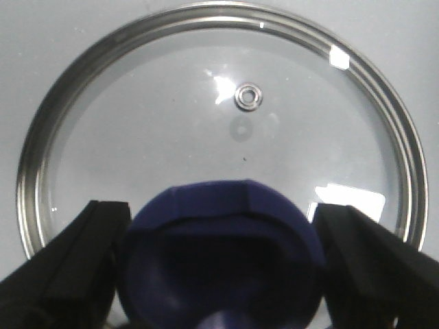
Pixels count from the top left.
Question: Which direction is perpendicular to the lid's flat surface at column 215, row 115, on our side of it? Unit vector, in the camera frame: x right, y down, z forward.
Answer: (-0.01, 0.23, -0.97)

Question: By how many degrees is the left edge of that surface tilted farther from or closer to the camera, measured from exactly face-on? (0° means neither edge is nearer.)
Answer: Farther from the camera by 1°

